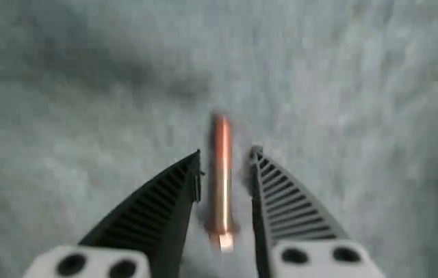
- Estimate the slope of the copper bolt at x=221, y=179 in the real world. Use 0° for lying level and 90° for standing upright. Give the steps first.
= Ends: upper x=222, y=115; lower x=219, y=251
Axis, lower to upper (right, down, forward): (0.02, -0.96, -0.27)
Up: (-0.04, 0.25, -0.97)
Result: 1°.
